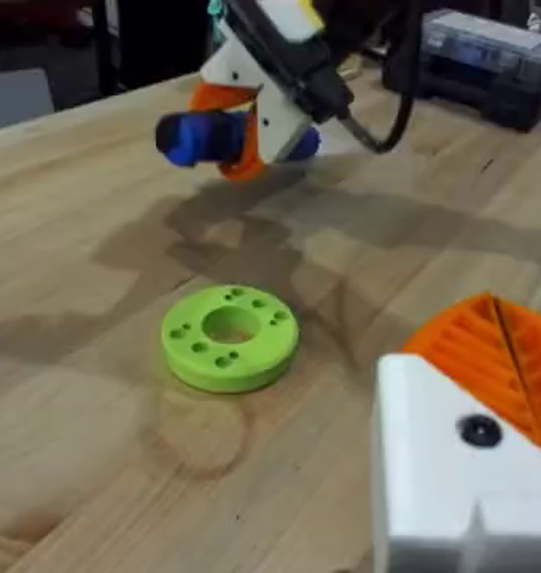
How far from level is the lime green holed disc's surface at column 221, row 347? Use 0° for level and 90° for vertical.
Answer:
1°.
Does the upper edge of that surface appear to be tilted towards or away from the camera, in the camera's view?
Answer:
Away.
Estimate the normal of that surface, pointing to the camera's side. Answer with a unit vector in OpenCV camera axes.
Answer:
[0.05, -0.78, -0.63]
